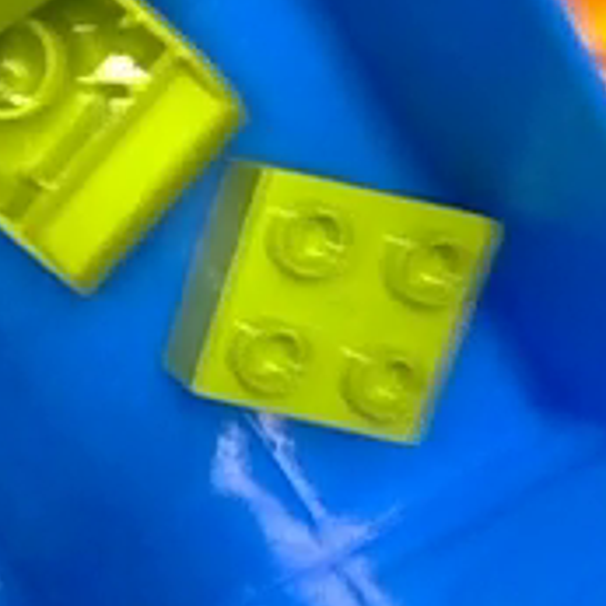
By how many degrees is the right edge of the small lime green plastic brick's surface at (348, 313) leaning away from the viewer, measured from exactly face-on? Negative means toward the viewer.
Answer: 20
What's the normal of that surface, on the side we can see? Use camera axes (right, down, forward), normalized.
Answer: [0.31, 0.16, -0.94]
